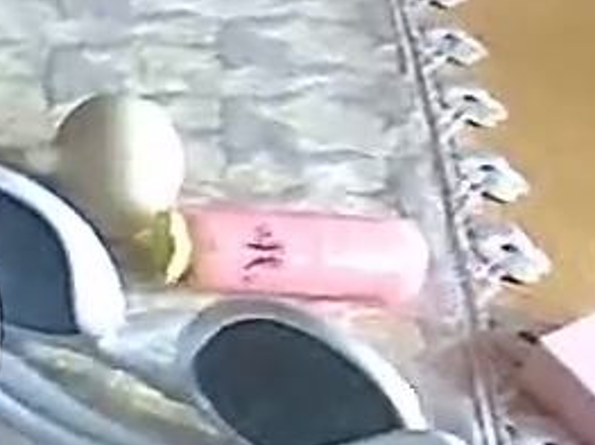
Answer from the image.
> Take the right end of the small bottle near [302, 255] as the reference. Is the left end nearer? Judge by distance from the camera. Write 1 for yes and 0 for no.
1
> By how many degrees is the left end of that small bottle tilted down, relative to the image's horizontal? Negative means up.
-5
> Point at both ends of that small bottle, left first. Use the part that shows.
[175, 244] and [427, 267]
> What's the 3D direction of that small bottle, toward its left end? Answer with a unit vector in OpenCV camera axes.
(-0.89, -0.07, -0.45)
